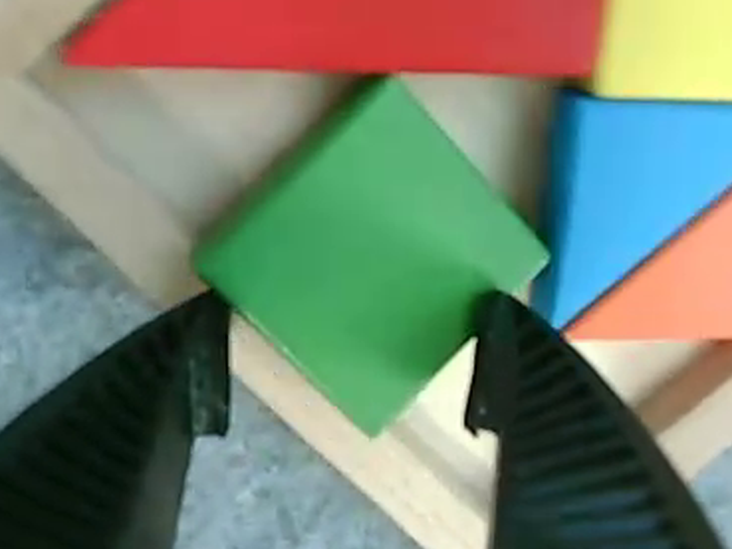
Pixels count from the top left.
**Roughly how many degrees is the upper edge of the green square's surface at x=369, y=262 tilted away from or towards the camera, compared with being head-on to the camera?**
22° towards.

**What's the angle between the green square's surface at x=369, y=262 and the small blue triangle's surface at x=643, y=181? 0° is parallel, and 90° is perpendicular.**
2°.

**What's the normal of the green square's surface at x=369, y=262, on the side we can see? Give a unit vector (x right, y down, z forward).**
[0.18, 0.38, -0.91]

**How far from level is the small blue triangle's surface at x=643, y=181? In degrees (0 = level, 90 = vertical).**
1°.

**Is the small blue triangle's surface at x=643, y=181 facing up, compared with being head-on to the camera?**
No.

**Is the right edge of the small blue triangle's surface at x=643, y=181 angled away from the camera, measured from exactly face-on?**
Yes.

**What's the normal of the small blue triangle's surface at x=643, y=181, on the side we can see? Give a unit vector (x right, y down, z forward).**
[0.16, 0.40, -0.90]

